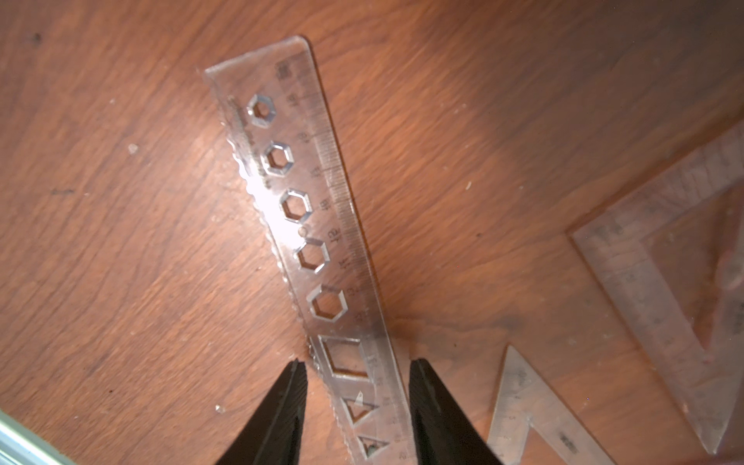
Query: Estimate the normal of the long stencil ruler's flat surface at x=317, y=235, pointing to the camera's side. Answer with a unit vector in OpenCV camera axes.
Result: x=-0.01, y=0.32, z=-0.95
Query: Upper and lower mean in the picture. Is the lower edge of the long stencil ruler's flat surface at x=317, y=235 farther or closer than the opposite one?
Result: Farther
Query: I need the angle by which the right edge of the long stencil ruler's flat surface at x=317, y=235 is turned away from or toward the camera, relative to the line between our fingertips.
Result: 2° toward
